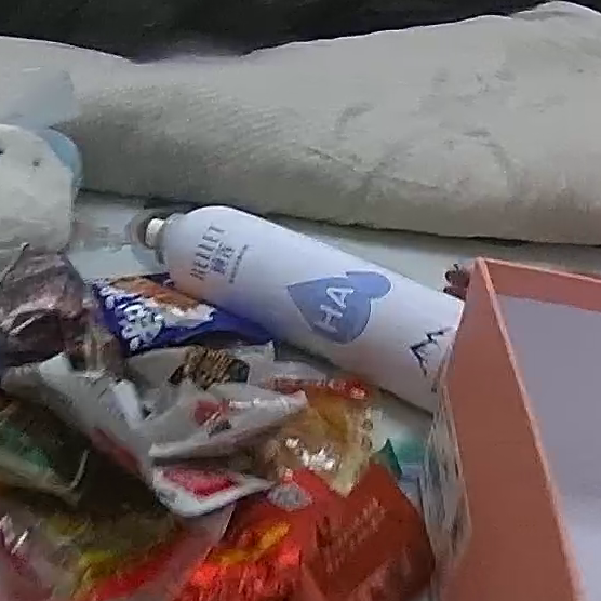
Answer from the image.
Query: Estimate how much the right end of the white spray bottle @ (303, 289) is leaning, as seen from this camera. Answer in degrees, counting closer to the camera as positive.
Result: 22
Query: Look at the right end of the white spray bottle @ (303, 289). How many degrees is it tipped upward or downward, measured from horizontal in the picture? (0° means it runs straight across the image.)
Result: downward by 25°
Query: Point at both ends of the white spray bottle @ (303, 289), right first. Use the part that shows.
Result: (457, 364) and (146, 221)
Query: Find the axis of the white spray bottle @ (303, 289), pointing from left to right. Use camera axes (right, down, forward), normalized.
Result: x=0.85, y=0.39, z=-0.36
